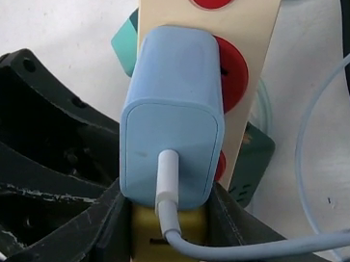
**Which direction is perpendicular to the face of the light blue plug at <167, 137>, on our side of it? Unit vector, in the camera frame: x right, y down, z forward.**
[-0.01, 0.52, -0.85]

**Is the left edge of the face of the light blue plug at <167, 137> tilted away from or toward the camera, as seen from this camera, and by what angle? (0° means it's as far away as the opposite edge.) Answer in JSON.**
{"direction": "away", "degrees": 2}

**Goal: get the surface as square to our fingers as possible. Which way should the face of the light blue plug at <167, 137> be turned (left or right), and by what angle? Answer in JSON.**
{"turn": "right", "degrees": 1}

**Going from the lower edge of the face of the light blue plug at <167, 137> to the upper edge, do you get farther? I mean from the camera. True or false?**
false

